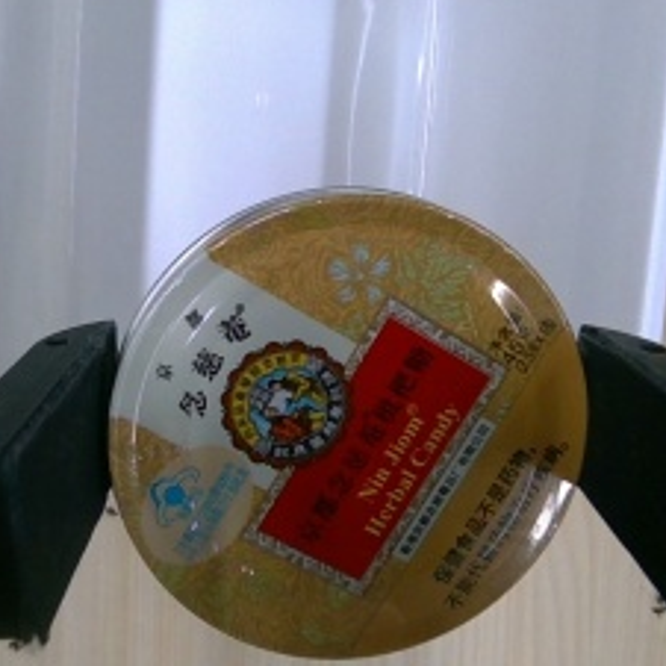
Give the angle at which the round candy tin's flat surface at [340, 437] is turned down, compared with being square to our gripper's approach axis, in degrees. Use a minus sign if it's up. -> -9
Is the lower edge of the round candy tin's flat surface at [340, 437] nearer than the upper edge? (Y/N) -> N
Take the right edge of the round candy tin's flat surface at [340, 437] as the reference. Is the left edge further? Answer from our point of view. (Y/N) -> N
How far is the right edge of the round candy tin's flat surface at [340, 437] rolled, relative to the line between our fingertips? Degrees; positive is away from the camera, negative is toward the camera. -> 4
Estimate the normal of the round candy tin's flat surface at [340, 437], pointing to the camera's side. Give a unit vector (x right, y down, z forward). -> [0.16, 0.19, -0.97]
